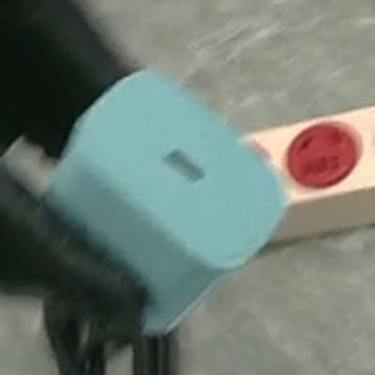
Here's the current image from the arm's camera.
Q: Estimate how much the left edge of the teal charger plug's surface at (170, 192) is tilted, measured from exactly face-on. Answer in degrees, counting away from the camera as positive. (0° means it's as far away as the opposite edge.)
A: -19
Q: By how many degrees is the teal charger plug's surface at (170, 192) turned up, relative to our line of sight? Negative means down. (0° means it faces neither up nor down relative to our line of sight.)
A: 22
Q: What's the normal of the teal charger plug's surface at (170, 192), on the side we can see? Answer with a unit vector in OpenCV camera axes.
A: x=0.32, y=-0.35, z=-0.88
